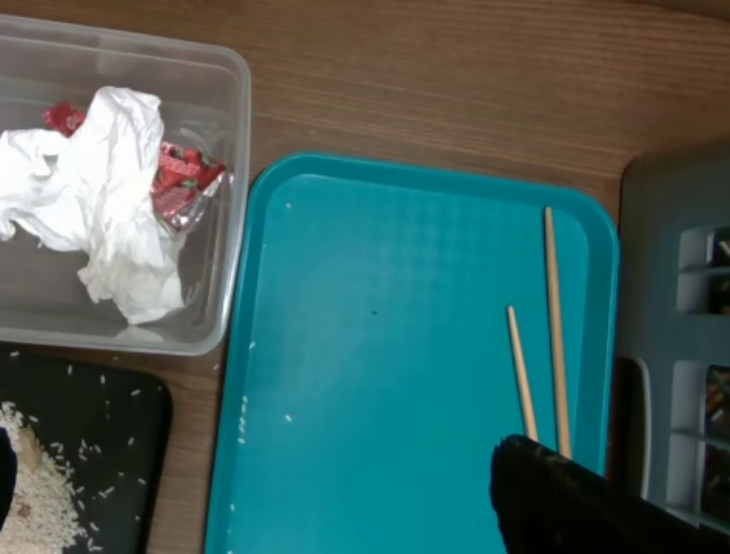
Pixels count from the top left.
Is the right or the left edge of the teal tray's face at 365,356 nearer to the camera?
Left.

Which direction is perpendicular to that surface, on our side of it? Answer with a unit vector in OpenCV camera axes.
x=0.28, y=-0.08, z=-0.96

